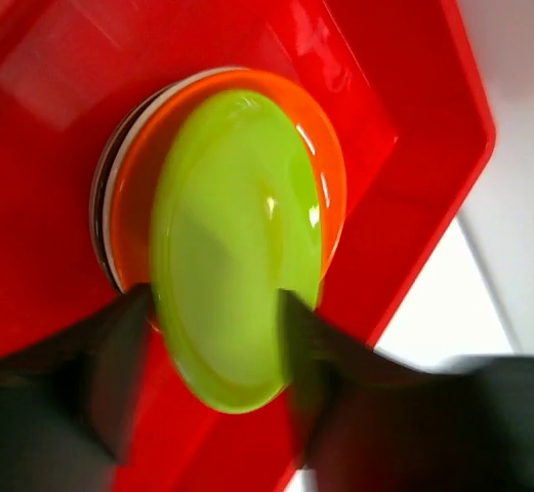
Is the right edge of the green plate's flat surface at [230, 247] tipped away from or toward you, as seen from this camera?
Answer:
Away from me
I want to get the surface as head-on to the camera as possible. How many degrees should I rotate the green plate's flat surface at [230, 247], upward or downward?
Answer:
Turn it 3° upward
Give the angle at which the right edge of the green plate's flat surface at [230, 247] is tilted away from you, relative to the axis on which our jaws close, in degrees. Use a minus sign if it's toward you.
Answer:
39
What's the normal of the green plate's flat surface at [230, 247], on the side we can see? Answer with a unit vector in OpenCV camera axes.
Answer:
(0.70, 0.04, -0.71)
